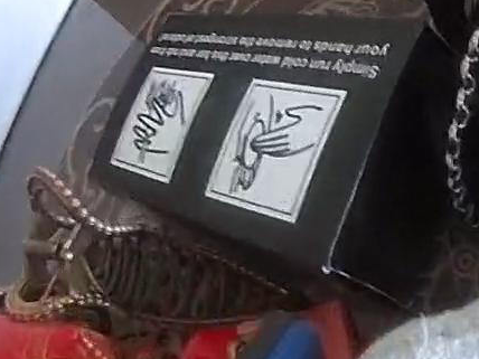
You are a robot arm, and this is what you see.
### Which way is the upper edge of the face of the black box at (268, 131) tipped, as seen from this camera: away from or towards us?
away

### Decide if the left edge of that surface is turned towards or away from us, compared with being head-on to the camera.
away

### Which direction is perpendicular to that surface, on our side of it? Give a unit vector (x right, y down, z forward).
x=-0.65, y=-0.38, z=-0.66

